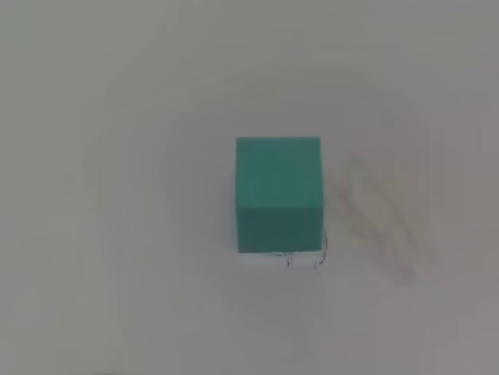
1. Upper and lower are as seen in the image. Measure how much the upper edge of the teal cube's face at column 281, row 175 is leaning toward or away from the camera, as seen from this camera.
Away by 36°
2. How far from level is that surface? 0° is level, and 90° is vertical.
0°
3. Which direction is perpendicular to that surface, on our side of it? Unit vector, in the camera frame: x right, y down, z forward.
(-0.01, -0.57, -0.82)
